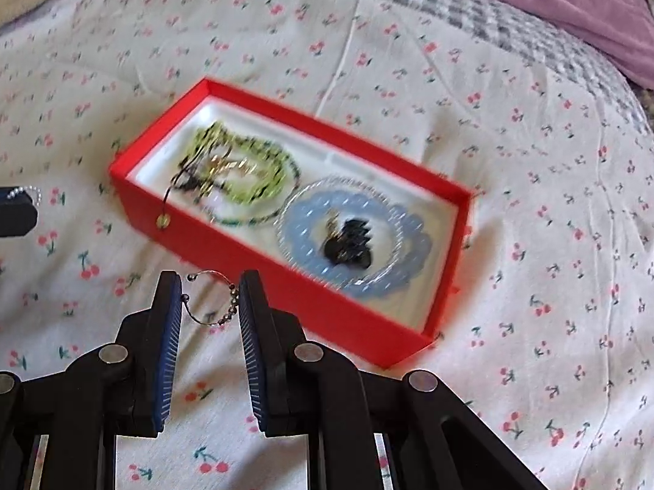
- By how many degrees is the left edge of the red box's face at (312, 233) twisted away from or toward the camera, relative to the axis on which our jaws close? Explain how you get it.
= Normal (right, down, forward): (0.19, -0.47, -0.86)
Line between the fingertips: (0.95, -0.02, 0.31)
Result: Away from the camera by 4 deg.
